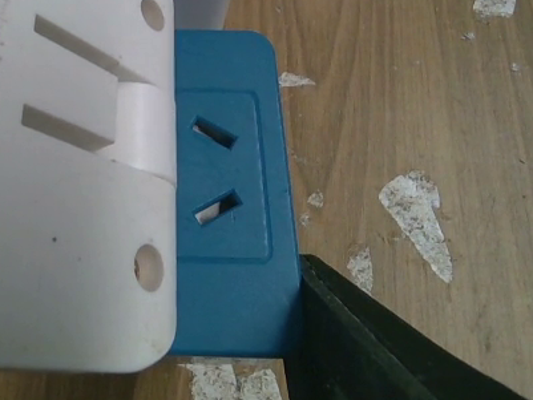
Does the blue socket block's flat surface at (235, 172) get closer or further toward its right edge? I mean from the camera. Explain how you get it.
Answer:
Normal (right, down, forward): [0.22, -0.29, -0.93]
Result: further
